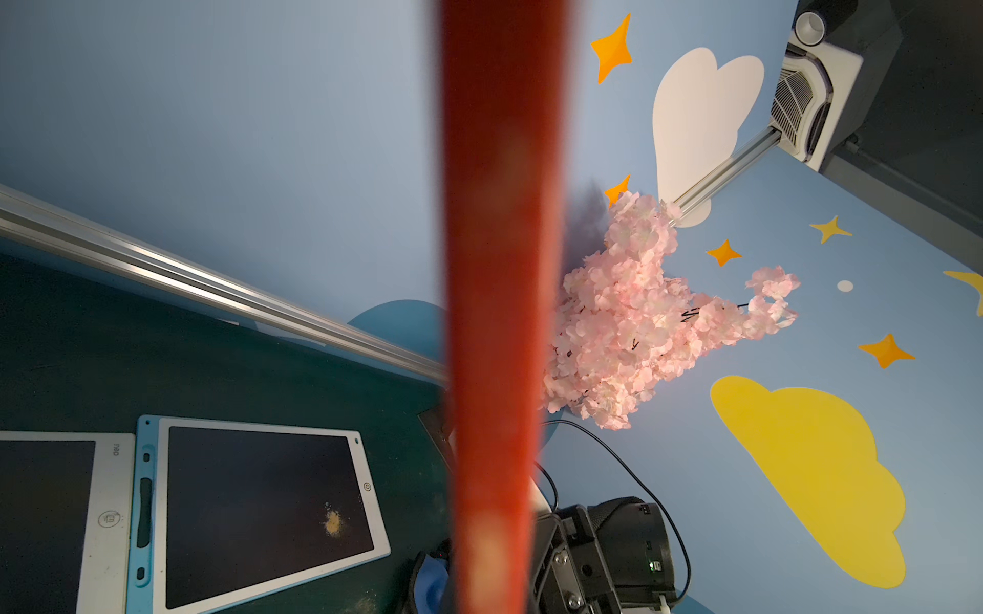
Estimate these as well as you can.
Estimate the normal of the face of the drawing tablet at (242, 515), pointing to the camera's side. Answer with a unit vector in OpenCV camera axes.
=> (0.77, -0.60, -0.23)
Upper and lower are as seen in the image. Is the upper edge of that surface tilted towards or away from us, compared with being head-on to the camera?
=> away
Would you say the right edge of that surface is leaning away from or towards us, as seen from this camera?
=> away
